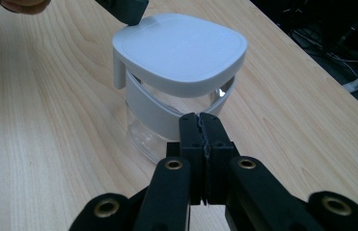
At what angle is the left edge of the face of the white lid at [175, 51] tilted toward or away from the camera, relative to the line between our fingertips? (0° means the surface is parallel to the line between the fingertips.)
4° toward.
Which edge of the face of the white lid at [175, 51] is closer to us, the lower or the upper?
Lower.
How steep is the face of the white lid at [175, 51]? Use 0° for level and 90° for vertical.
7°.
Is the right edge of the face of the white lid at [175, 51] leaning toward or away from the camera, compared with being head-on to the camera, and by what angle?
6° away.
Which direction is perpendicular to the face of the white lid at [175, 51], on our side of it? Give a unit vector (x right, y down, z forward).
x=0.08, y=-0.59, z=-0.80
